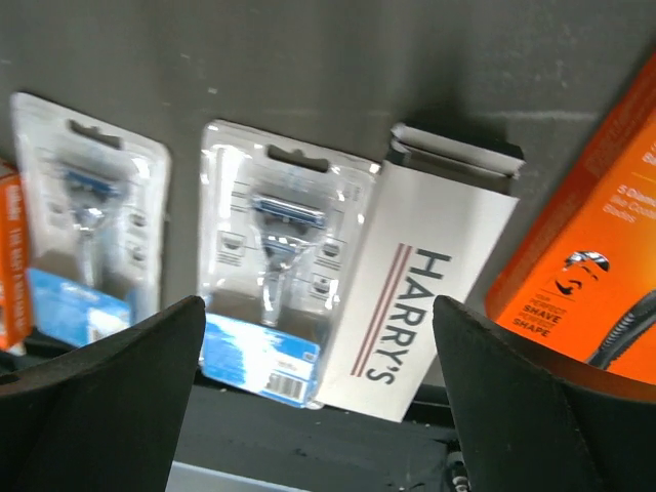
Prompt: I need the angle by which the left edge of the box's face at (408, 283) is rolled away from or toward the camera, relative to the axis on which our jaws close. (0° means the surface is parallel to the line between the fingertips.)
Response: away from the camera by 11 degrees

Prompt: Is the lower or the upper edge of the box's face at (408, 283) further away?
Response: the lower edge

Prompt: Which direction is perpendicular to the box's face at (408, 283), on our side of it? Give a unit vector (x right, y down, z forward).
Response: x=-0.18, y=0.50, z=-0.85

